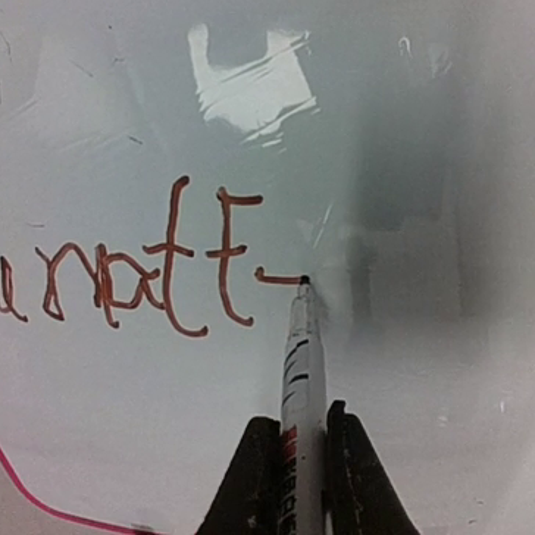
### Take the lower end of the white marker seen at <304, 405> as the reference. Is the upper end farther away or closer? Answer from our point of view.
Farther away.

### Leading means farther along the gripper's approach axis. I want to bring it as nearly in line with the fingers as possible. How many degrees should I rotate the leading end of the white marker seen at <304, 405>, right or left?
Turn it left by 1°.

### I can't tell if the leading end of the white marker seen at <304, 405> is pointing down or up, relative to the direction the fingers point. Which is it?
Down.

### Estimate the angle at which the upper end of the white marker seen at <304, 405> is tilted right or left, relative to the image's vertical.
0°.

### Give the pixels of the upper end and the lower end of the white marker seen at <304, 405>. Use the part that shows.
<305, 277> and <303, 534>

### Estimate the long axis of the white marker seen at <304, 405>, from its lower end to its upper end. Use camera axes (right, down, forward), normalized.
(0.07, -0.32, 0.94)

